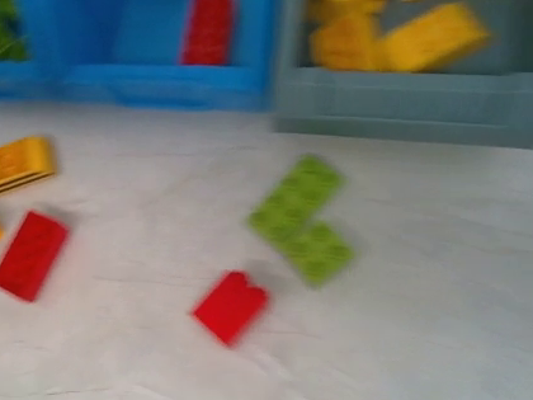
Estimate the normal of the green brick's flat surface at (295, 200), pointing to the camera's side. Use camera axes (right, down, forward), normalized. (-0.08, -0.38, -0.92)
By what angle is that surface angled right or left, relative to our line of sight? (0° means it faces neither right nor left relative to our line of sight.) 2° left
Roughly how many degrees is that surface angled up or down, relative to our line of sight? 22° up
